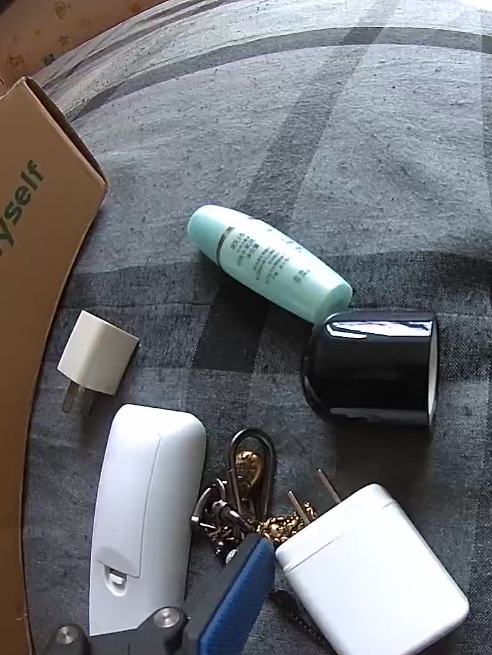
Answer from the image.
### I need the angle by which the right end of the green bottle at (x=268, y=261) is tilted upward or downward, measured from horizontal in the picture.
33 degrees downward.

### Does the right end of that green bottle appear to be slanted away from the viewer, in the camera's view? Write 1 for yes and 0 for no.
0

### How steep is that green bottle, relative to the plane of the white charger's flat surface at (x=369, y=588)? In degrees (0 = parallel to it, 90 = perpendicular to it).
10 degrees.

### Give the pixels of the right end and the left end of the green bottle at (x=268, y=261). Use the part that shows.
(x=344, y=312) and (x=192, y=214)

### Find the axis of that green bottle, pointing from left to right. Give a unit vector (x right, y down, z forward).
[0.66, 0.52, -0.54]

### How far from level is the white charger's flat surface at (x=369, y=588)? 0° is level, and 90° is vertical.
7 degrees.

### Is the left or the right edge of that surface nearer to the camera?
The right edge.

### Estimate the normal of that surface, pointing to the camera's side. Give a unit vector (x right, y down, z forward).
[-0.44, -0.52, -0.73]

